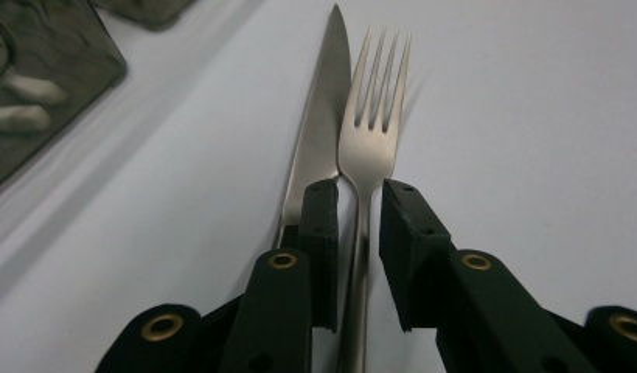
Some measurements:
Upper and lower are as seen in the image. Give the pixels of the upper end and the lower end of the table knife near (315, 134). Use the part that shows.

(348, 9) and (285, 248)

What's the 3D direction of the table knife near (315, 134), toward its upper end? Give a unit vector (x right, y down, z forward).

x=0.21, y=-0.87, z=0.45

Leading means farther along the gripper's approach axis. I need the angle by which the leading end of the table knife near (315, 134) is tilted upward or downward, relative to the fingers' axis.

Upward by 45 deg.

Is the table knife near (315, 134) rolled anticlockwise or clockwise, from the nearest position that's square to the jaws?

Clockwise.

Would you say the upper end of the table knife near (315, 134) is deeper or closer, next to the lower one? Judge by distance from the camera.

Deeper.

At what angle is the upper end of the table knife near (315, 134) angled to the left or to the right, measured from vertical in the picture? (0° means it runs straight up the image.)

To the right by 15 deg.

